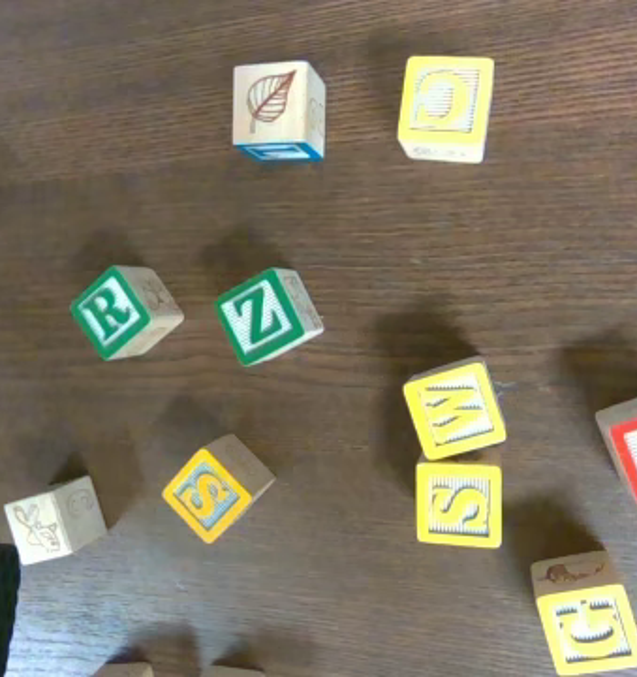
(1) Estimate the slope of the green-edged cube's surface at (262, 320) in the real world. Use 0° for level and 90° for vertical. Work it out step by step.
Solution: Normal (right, down, forward): x=-0.27, y=0.06, z=-0.96
Up: x=-0.26, y=0.07, z=-0.96
Result: 0 degrees
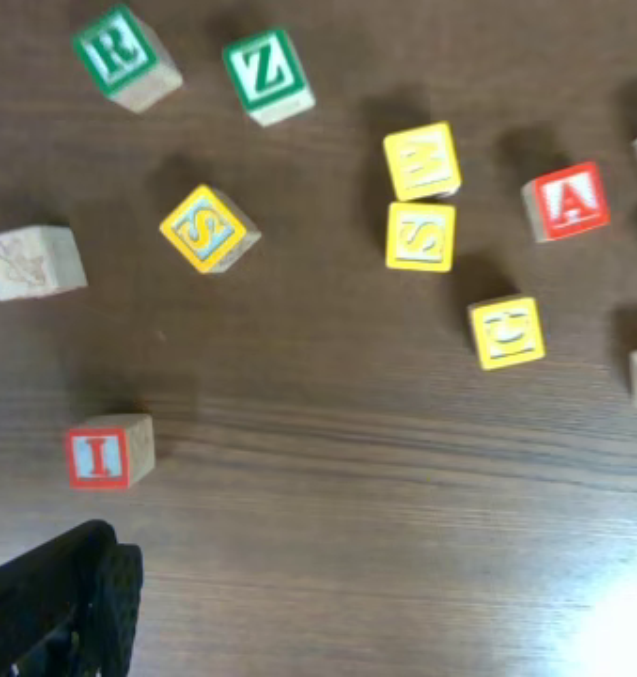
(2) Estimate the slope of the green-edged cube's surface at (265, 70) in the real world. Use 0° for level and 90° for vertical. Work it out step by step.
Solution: Normal (right, down, forward): x=-0.15, y=0.18, z=-0.97
Up: x=-0.15, y=0.12, z=-0.98
Result: 3 degrees
